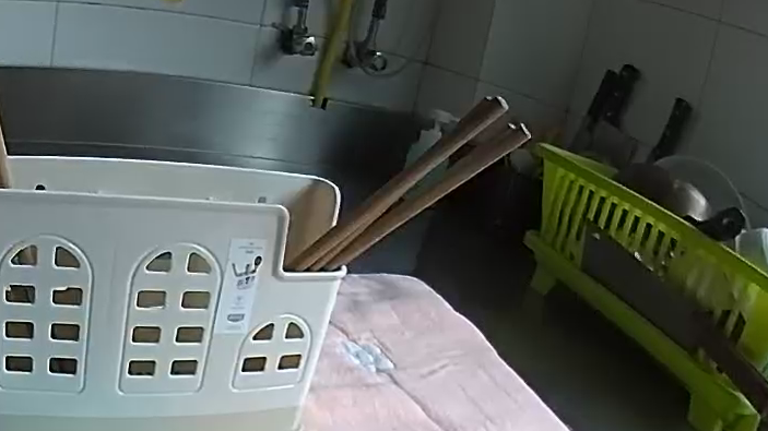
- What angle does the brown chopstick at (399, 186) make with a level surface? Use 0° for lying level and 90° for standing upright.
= 57 degrees
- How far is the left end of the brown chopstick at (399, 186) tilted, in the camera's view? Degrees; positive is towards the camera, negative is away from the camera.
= -24
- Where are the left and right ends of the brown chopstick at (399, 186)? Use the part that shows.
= (295, 275) and (502, 98)
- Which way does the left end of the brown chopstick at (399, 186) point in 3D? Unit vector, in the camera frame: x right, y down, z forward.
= (-0.69, 0.58, 0.43)
